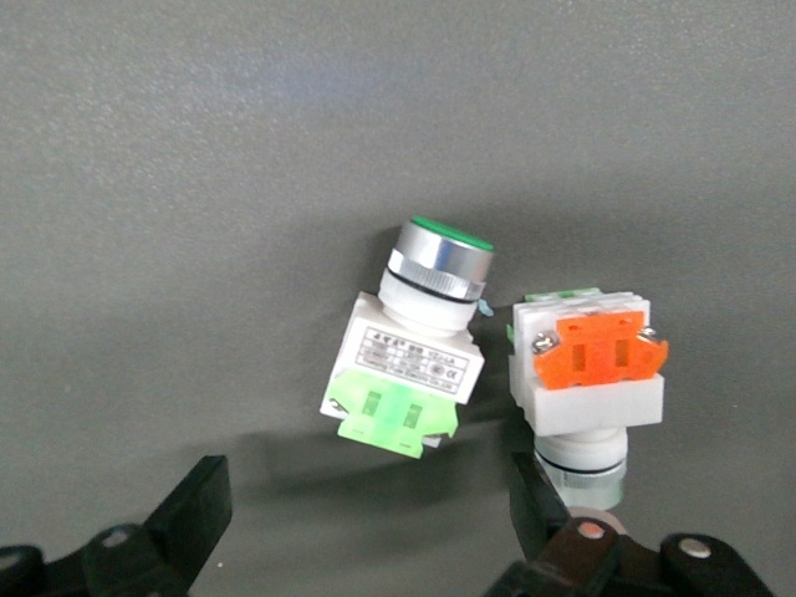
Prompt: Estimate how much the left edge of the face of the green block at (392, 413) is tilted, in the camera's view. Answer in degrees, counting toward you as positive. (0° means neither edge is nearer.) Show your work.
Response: Normal (right, down, forward): (0.03, 0.21, -0.98)
Result: 1

